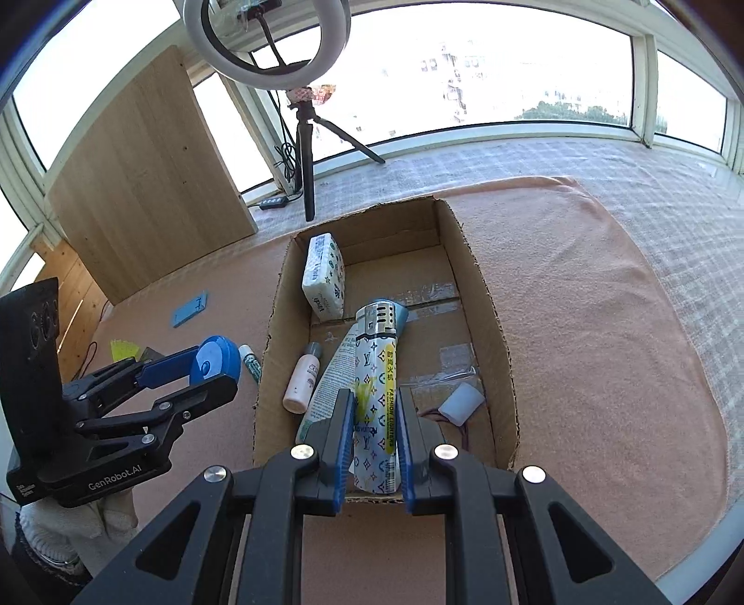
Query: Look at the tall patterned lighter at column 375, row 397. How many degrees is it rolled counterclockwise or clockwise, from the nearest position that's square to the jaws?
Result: 1° CW
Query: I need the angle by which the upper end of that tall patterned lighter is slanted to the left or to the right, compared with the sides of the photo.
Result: 1° right
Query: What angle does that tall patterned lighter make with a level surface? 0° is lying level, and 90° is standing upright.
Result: 18°
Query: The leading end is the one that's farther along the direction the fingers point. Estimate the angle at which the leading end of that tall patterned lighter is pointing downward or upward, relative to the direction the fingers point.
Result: 59° up
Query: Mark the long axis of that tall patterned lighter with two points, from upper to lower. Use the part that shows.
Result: column 376, row 301 and column 373, row 493
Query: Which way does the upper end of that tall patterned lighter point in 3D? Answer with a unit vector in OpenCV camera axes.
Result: (0.02, -0.94, 0.34)
